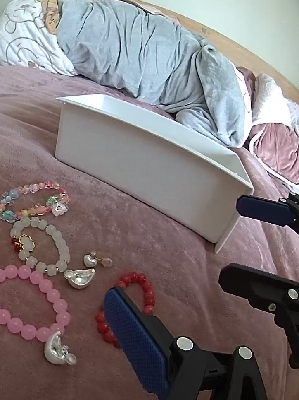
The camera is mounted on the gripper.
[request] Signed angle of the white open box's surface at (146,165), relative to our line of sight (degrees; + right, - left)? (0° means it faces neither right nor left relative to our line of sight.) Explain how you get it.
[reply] Normal (right, down, forward): [-0.28, 0.46, -0.84]
Result: -17
